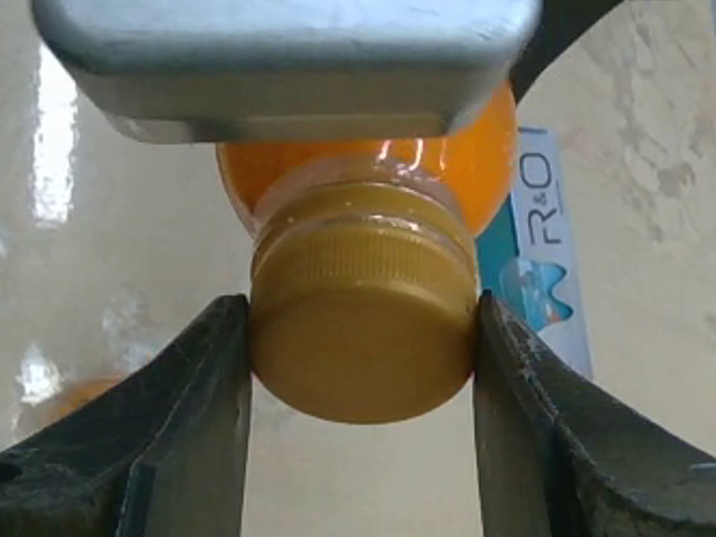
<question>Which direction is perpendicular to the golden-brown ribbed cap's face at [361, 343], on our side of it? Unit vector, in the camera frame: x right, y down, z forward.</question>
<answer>[-0.07, 0.56, -0.83]</answer>
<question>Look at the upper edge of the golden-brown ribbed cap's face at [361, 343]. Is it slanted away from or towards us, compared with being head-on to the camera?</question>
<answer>towards us</answer>
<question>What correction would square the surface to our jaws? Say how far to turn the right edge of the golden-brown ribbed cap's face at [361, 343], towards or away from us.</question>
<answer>turn it 3 degrees away from us</answer>
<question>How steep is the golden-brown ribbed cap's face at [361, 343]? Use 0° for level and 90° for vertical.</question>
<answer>53 degrees</answer>
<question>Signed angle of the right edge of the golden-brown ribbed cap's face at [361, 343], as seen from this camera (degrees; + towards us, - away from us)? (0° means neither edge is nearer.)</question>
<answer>5</answer>
